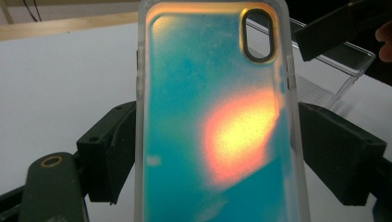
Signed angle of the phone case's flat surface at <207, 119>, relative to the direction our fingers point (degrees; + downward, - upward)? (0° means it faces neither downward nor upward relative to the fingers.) -24
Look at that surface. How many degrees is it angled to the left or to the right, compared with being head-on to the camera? To the right by 5 degrees
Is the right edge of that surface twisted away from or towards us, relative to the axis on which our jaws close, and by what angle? Away from us by 1 degree
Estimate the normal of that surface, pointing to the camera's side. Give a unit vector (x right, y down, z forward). (0.02, -0.12, -0.99)
